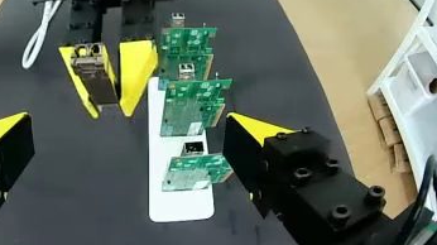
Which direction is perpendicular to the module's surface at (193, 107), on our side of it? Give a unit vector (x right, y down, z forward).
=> (0.19, 0.87, -0.46)
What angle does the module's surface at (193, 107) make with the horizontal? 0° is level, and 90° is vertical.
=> 89 degrees
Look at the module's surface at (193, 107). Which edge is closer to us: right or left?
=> the left edge
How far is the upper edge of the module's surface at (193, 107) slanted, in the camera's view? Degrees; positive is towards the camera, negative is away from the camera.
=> 58
